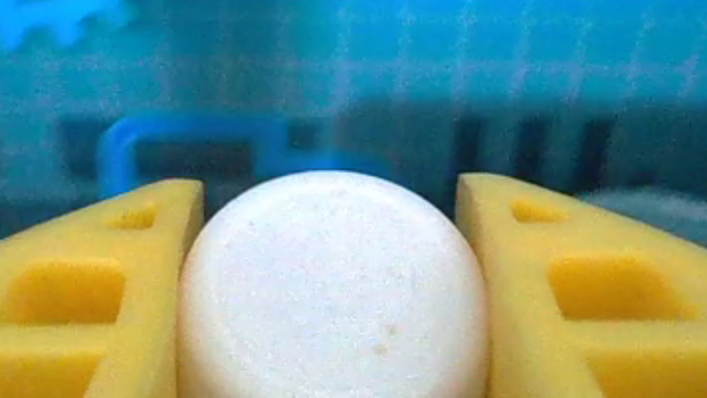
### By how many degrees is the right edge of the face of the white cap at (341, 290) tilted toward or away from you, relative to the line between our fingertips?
away from me by 7 degrees

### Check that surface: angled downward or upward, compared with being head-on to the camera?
upward

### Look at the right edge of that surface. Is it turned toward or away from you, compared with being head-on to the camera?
away from me

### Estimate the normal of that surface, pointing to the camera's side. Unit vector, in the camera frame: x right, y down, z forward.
(0.13, -0.65, -0.75)

